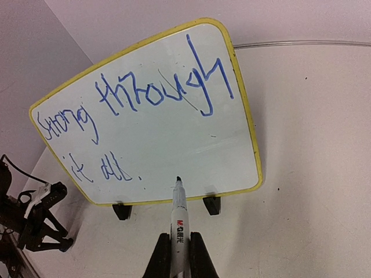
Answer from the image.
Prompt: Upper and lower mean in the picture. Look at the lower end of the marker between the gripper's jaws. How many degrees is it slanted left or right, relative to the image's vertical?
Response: Right by 1°.

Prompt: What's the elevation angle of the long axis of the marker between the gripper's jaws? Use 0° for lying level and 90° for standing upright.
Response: 24°.

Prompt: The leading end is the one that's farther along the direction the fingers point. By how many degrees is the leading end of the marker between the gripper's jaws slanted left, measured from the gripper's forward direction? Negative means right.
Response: 1

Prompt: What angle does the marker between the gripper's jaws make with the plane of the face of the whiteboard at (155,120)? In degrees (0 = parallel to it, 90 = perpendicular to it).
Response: 75°.

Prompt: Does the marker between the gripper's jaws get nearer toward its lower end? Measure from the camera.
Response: Yes.

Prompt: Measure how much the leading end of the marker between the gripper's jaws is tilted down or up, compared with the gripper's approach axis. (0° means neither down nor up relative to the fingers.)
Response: Down by 2°.

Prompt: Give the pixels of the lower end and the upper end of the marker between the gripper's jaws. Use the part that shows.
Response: (181,277) and (179,176)

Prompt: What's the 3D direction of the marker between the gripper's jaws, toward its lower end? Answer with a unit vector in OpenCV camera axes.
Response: [0.04, 0.41, -0.91]

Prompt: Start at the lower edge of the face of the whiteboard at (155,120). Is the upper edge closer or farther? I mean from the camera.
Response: Closer.

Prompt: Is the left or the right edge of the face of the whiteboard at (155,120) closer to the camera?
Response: The right edge.

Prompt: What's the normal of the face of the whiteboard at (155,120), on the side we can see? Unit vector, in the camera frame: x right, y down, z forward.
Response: [-0.16, 0.55, -0.82]

